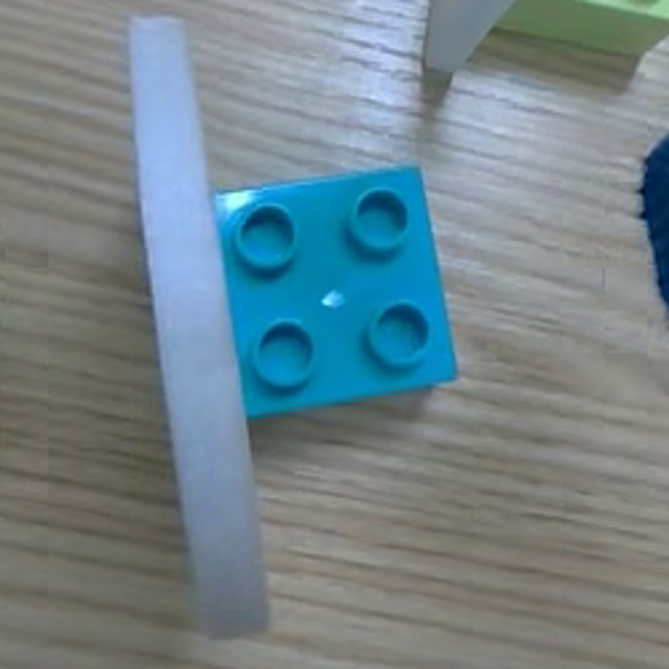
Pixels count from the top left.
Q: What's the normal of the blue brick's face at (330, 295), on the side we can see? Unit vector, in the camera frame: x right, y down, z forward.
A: x=0.13, y=0.14, z=-0.98
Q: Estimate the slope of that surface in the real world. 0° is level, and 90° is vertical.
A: 12 degrees.
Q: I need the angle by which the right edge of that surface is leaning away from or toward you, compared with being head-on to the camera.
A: 7 degrees away.
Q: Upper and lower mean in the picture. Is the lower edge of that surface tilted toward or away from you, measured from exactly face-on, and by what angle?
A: 6 degrees away.
